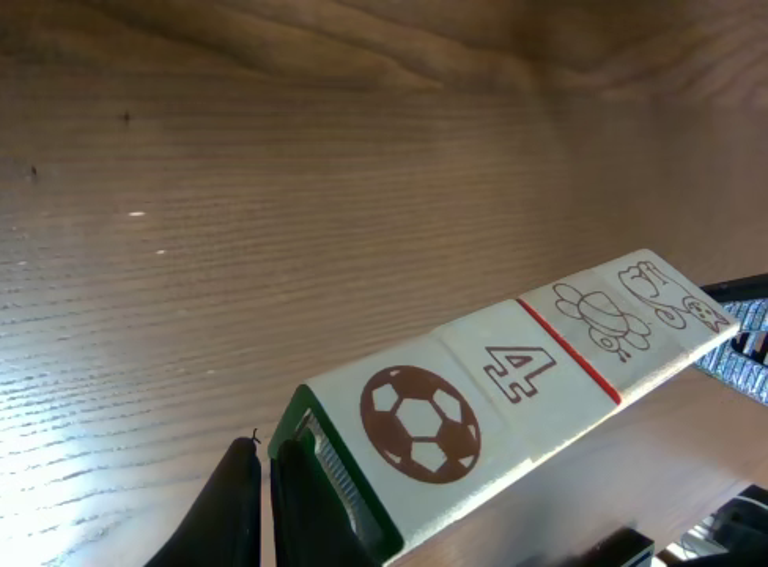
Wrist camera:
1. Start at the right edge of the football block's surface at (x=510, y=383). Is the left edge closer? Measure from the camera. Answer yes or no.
Yes
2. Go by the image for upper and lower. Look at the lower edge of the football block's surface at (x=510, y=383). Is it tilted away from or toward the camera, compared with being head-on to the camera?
Toward the camera
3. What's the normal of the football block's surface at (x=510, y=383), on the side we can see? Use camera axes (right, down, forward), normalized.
[0.37, -0.67, -0.65]
